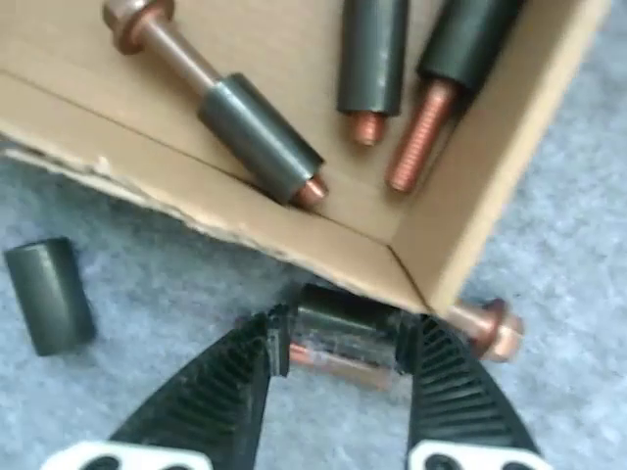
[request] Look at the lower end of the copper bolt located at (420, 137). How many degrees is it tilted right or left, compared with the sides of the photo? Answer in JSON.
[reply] {"direction": "left", "degrees": 25}
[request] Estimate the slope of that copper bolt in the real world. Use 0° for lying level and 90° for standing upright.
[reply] 3°
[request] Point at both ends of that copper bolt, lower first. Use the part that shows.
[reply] (396, 190) and (447, 79)
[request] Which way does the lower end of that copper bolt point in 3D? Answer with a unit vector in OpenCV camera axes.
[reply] x=-0.38, y=0.89, z=0.26
